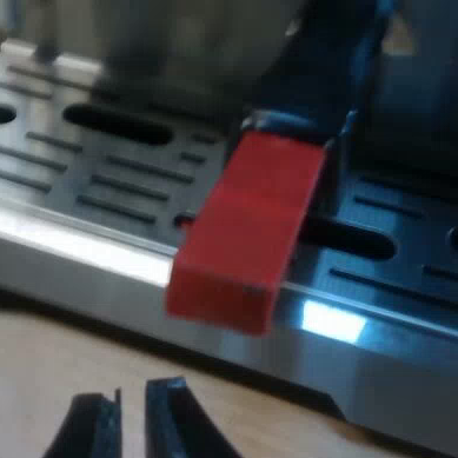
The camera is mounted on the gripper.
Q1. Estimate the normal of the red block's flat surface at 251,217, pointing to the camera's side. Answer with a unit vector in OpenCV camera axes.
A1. x=0.09, y=-0.71, z=-0.70

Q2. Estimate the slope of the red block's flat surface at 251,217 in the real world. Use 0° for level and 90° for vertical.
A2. 2 degrees.

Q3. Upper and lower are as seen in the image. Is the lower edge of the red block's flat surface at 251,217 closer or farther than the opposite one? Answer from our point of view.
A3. Closer.

